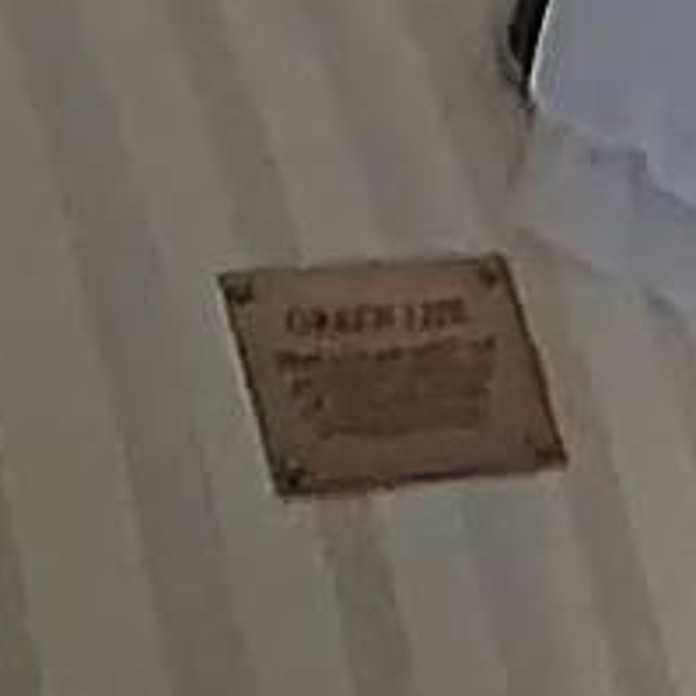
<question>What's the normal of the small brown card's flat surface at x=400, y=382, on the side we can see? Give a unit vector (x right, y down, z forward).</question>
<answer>x=0.42, y=-0.44, z=-0.80</answer>
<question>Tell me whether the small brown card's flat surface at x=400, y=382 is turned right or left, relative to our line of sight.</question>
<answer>Right</answer>
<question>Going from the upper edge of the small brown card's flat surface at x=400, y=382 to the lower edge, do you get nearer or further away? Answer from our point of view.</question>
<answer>Nearer</answer>
